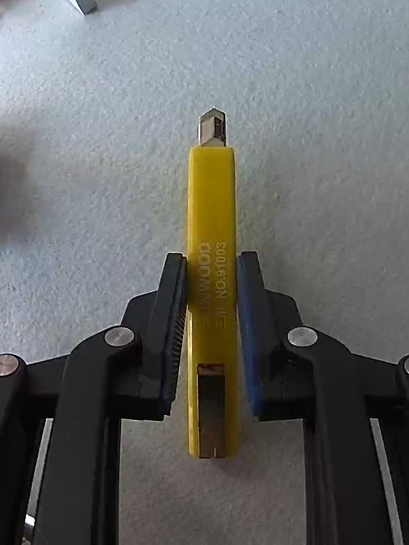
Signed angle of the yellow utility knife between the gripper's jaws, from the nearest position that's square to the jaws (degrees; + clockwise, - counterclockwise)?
-1
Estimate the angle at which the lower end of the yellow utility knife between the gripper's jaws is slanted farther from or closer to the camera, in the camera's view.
0°.
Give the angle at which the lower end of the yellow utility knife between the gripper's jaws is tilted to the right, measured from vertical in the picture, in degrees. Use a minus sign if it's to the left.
0
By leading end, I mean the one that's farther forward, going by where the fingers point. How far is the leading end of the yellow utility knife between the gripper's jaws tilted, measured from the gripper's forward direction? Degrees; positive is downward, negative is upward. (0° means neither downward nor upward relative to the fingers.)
-57
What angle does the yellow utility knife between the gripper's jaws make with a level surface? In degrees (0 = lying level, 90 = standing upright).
3°.
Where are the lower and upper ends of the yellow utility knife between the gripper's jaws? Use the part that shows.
x=214, y=458 and x=211, y=108
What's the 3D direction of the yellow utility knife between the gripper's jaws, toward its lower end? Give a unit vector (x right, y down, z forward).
[0.00, 1.00, -0.04]
